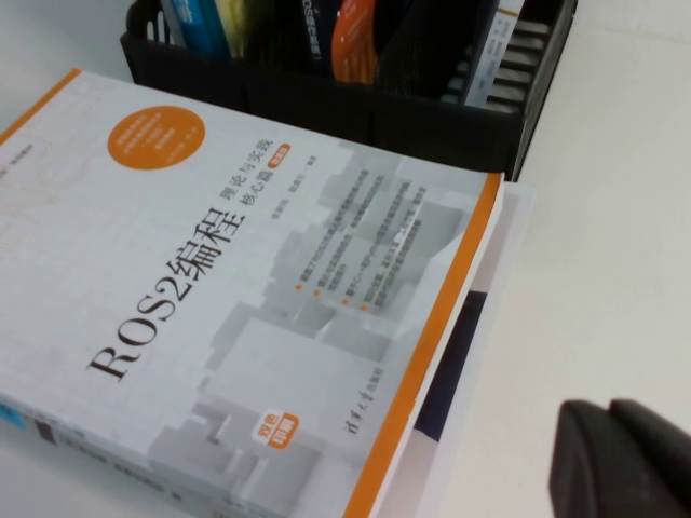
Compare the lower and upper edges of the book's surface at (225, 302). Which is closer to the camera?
the lower edge
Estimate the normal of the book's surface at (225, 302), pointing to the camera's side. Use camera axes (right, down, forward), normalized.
[-0.02, -0.63, -0.78]
